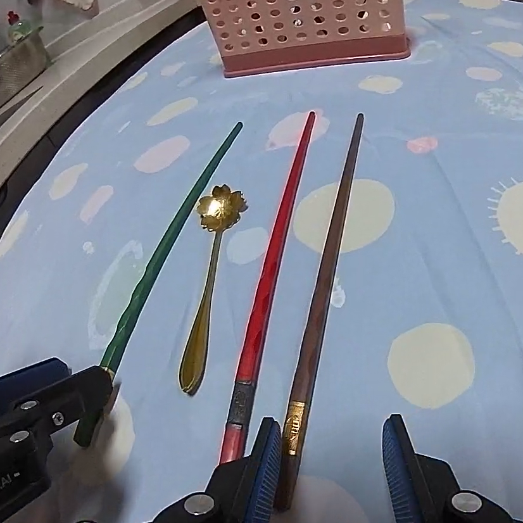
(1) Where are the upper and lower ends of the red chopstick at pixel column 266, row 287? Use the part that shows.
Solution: column 313, row 111 and column 230, row 466
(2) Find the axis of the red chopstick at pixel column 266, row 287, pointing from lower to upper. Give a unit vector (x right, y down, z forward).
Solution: (0.20, -0.77, 0.61)
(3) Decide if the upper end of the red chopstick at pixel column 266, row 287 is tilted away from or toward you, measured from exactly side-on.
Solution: away from me
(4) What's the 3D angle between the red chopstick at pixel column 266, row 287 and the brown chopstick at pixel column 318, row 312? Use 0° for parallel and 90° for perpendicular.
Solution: 4 deg
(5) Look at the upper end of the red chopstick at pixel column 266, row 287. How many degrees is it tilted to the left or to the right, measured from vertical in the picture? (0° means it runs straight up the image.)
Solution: 13 deg to the right
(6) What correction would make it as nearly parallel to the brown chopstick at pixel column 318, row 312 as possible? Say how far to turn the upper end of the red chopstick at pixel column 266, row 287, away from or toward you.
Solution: turn it 2 deg toward me
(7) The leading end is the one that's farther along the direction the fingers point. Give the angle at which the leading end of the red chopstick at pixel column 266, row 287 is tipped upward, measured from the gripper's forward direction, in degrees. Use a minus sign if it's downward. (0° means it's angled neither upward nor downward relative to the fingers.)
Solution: 46
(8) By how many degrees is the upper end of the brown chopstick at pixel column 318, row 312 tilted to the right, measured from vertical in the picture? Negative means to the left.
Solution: 12
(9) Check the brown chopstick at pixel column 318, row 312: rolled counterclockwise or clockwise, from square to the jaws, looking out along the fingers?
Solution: clockwise
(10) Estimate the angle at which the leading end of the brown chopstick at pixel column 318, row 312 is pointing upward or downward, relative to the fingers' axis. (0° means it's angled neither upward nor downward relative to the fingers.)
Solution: 47 deg upward
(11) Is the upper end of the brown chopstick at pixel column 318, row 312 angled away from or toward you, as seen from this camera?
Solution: away from me
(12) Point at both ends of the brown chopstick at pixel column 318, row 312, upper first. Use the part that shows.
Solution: column 361, row 114 and column 279, row 512
